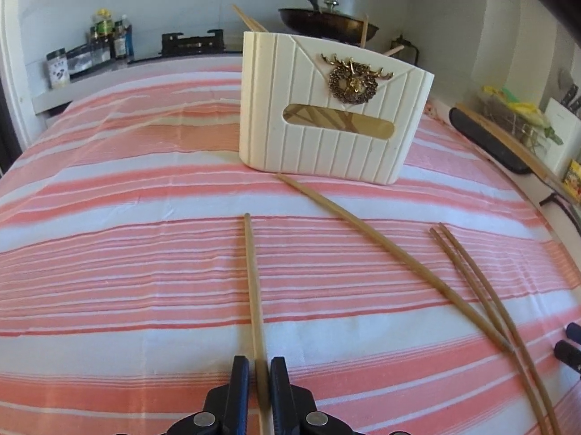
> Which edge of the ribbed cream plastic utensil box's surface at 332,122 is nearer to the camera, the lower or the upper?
The upper edge
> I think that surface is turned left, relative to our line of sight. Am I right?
No
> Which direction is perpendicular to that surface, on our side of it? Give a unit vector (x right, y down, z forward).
x=0.09, y=0.63, z=-0.77
